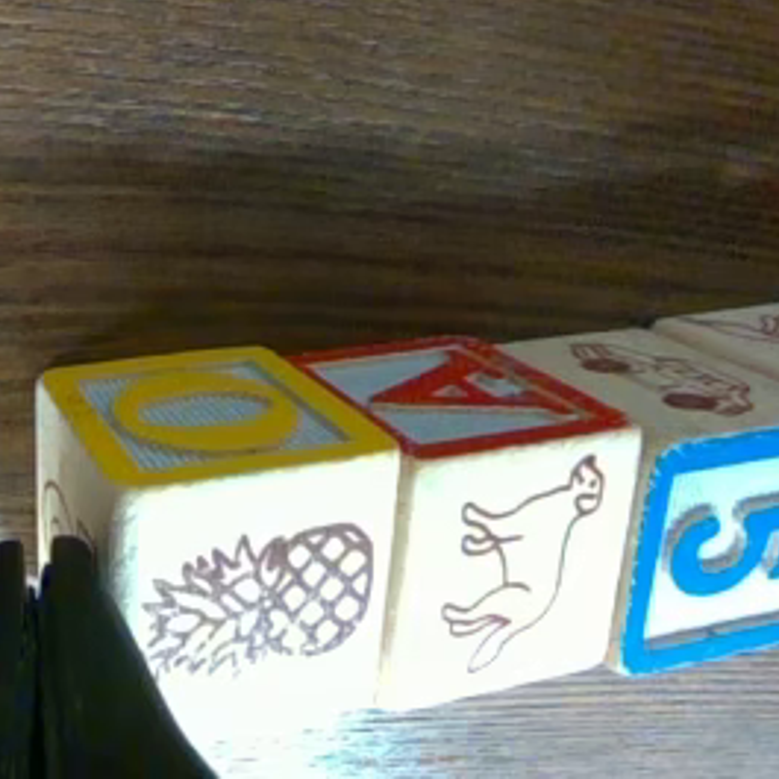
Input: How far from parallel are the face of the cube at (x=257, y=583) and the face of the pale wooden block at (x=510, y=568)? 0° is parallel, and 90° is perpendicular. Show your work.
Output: Normal (right, down, forward): [0.54, 0.33, -0.77]
Other normal: [0.57, 0.34, -0.75]
Result: 2 degrees
